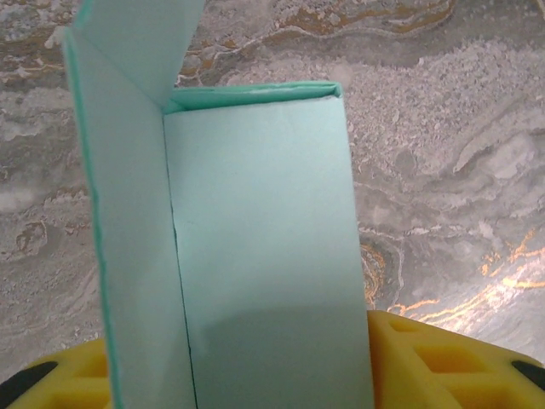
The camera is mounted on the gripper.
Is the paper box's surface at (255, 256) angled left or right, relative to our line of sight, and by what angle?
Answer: 2 deg left
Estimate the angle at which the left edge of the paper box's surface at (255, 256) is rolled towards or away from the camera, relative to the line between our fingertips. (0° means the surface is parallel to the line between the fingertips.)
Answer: 2 deg towards
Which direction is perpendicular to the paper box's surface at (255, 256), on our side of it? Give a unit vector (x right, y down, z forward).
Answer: [0.01, 0.02, -1.00]
